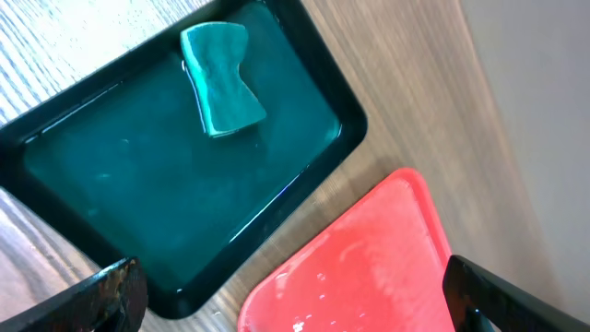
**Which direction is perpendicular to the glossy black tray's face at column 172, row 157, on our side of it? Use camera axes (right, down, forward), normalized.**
x=0.48, y=0.04, z=-0.88

